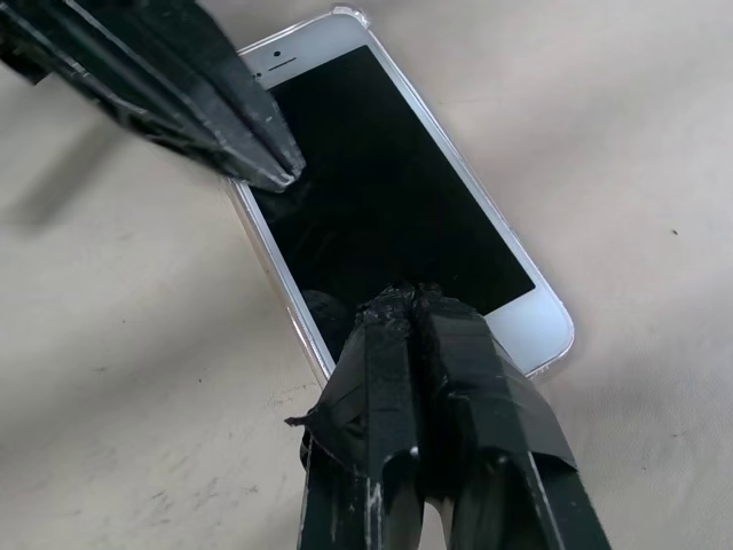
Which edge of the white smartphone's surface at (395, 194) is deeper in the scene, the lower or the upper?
the upper edge
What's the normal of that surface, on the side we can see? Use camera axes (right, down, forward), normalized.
x=-0.02, y=-0.32, z=-0.95
